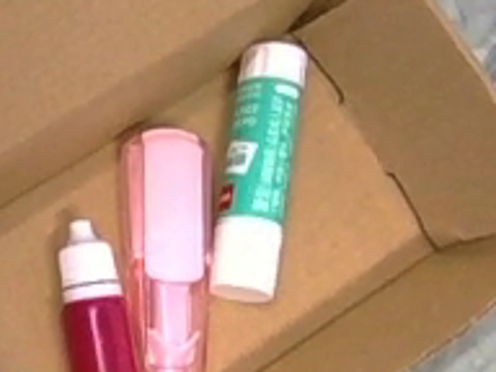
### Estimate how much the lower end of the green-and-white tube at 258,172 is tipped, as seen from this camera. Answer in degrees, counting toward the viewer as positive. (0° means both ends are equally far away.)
20

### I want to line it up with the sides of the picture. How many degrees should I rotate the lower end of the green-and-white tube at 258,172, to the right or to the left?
turn it right by 7°

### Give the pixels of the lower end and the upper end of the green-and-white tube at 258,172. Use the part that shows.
241,302 and 274,39

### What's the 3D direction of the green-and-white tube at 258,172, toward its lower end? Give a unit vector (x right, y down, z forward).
[-0.10, 0.94, -0.32]

